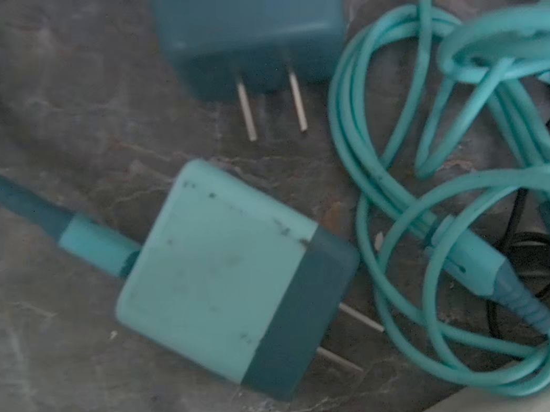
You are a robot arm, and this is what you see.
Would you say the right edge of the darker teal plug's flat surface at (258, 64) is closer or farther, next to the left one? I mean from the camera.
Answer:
Farther.
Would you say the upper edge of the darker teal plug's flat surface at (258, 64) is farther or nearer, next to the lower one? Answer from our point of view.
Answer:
Nearer.
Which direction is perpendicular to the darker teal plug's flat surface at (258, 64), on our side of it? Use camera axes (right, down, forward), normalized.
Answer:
[0.24, 0.95, -0.19]
